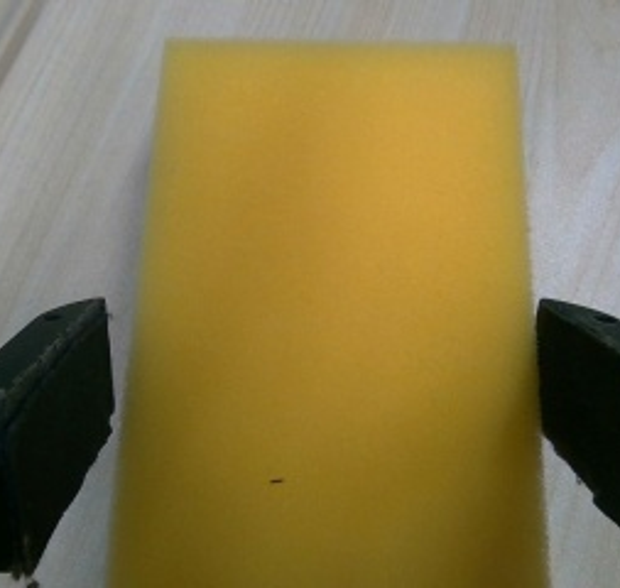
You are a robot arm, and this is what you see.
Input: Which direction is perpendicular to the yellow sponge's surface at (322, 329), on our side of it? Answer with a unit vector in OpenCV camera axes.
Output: (0.04, -0.23, -0.97)
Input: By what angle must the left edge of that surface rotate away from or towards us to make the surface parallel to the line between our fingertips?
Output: turn it towards us by 2°
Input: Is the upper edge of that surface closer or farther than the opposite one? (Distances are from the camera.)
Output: farther
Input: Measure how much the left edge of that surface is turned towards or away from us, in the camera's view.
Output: towards by 4°
